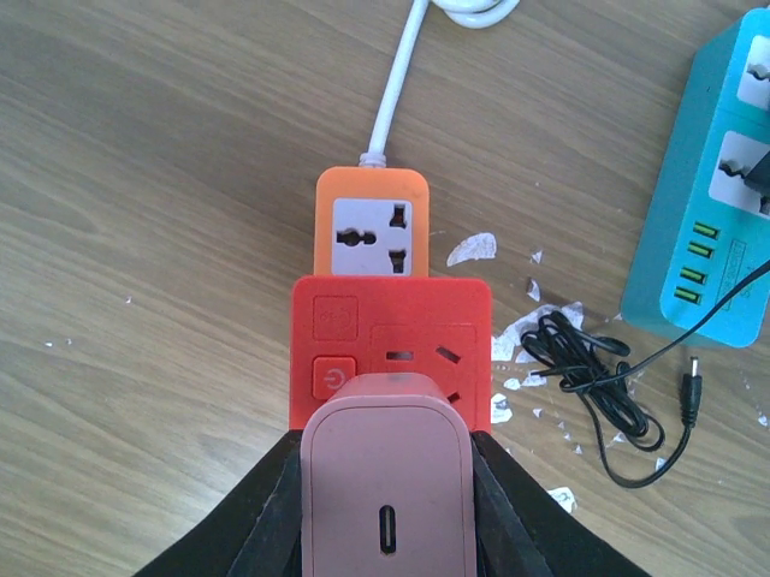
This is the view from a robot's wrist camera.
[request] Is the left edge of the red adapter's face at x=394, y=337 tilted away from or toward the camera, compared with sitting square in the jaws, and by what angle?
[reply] toward the camera by 4 degrees
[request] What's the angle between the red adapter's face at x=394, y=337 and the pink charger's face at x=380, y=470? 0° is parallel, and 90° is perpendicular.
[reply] 7 degrees
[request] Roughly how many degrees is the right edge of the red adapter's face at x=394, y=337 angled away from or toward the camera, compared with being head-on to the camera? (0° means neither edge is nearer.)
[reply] away from the camera by 5 degrees
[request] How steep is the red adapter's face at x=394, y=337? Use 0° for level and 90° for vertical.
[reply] 1 degree
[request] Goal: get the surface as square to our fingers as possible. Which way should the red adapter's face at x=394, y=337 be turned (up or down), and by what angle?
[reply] turn it down by 29 degrees
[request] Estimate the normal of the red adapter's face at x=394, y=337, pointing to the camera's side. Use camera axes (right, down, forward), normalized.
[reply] [0.06, -0.07, -1.00]
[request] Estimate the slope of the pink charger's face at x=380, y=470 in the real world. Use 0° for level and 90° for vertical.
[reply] 7 degrees
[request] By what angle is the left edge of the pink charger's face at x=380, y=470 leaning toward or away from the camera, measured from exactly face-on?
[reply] away from the camera by 2 degrees
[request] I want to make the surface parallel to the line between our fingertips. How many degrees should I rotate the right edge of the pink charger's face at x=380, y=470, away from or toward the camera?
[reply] turn it away from the camera by 1 degree
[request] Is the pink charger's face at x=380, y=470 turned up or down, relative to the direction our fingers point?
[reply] up
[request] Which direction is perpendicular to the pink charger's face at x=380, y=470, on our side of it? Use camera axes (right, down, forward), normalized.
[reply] [-0.03, -0.17, -0.99]
